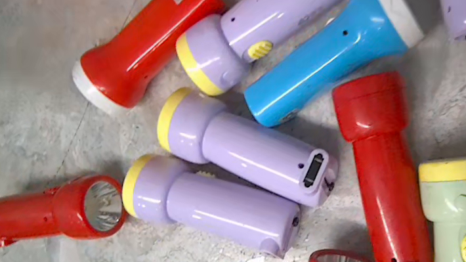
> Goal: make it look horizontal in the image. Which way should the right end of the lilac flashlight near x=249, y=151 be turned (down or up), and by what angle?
turn it 24 degrees up
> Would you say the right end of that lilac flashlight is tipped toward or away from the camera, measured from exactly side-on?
toward
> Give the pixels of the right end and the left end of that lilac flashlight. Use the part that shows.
x=332, y=188 and x=161, y=111
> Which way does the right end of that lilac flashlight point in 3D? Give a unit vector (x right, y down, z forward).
[0.84, 0.34, -0.43]
